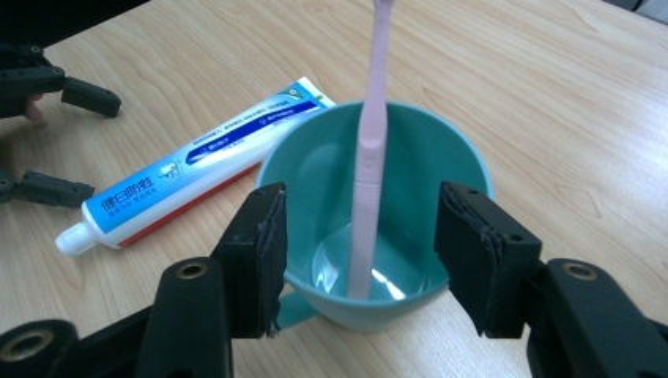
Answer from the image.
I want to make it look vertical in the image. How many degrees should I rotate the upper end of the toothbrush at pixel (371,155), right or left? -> Turn it left by 5°
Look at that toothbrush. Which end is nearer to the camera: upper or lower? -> The upper end
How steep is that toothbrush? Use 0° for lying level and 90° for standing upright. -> 46°
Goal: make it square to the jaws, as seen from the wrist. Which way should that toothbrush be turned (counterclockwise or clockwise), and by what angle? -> Turn it counterclockwise by 3°
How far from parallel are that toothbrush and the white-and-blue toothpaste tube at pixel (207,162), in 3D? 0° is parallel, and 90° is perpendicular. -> 60°
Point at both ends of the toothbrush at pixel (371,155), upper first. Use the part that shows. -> (383,0) and (359,298)
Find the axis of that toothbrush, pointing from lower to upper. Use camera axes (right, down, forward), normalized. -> [0.05, -0.96, -0.27]
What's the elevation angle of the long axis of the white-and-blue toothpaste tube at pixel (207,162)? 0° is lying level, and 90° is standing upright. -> 4°
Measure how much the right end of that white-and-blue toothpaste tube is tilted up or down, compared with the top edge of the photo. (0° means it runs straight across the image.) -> Up by 33°
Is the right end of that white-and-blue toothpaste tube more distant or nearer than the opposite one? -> More distant
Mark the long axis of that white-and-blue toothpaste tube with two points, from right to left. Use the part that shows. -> (323,86) and (66,255)
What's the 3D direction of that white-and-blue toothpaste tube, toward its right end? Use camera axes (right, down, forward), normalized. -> [0.72, -0.59, 0.37]
